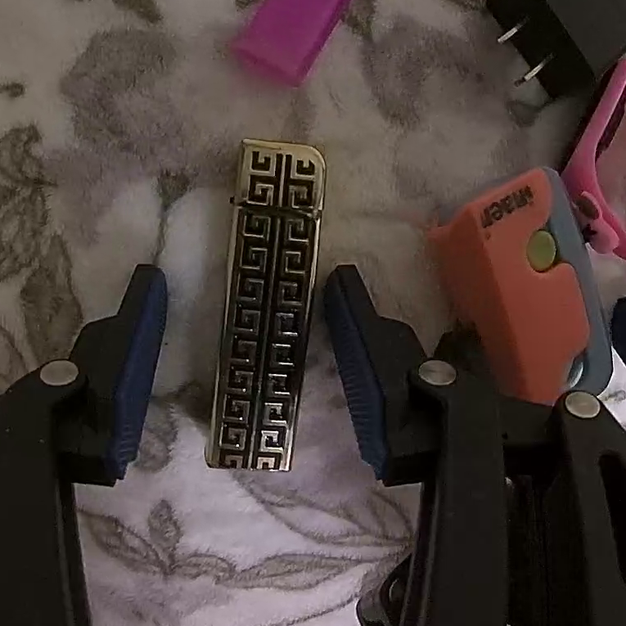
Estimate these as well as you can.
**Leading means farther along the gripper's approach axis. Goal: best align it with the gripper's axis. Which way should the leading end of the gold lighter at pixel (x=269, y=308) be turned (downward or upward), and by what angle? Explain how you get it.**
Ends: upper (x=290, y=143); lower (x=243, y=472)
Axis, lower to upper (right, down, forward): (0.13, -0.98, -0.16)
Fingers: (-0.14, -0.56, 0.82)
Result: Turn it down by 67 degrees.

